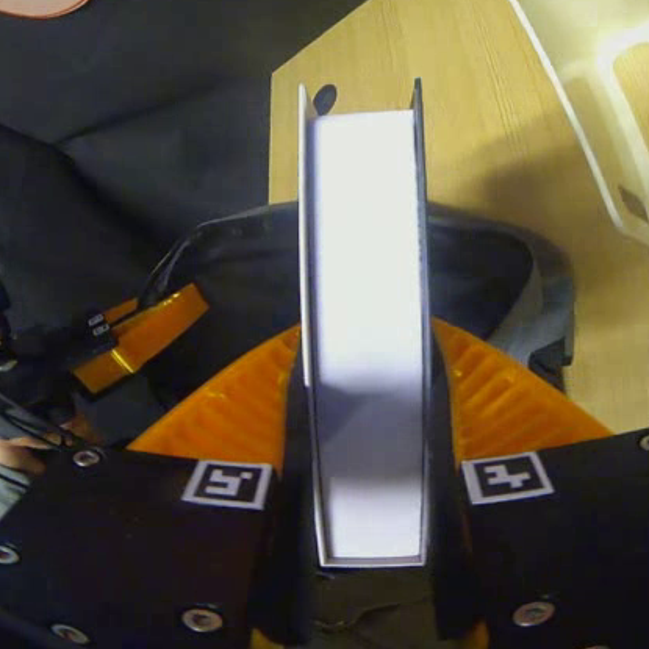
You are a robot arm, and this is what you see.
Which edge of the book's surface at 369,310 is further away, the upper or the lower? the lower edge
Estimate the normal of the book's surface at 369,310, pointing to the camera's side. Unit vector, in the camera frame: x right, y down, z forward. (-0.17, 0.18, -0.97)
